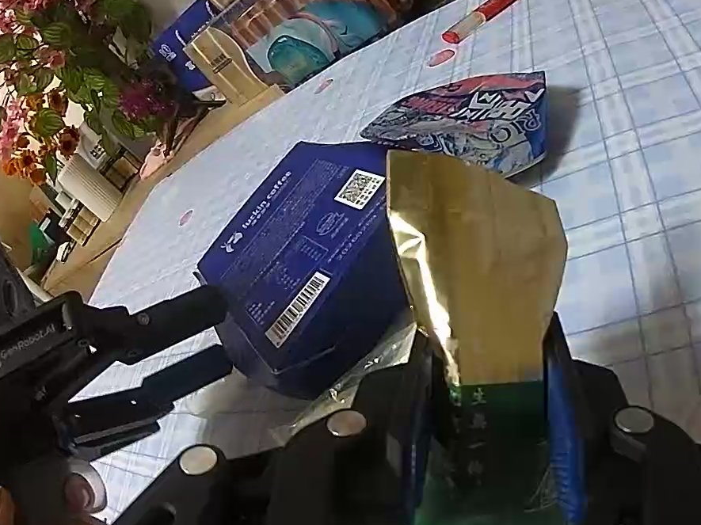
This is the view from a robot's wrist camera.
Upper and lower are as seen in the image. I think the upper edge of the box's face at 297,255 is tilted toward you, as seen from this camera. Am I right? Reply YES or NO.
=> NO
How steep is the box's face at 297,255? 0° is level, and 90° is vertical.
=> 3°
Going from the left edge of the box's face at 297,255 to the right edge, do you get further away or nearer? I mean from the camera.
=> Nearer
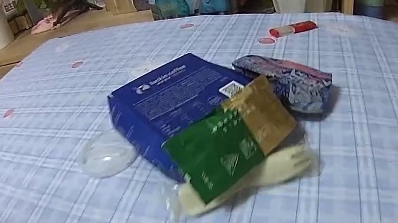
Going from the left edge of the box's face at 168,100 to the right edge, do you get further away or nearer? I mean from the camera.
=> Nearer
